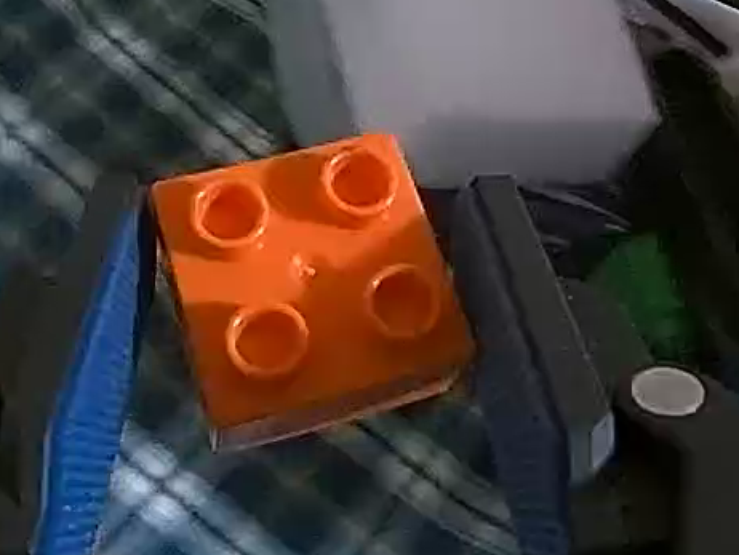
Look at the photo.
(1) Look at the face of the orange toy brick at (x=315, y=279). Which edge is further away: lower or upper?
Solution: upper
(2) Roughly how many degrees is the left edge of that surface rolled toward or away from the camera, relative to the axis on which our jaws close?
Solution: toward by 5°
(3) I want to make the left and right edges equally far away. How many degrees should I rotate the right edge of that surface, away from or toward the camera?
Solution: turn it toward the camera by 7°
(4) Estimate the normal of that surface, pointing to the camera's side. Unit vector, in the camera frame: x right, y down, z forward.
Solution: (0.16, -0.23, -0.96)
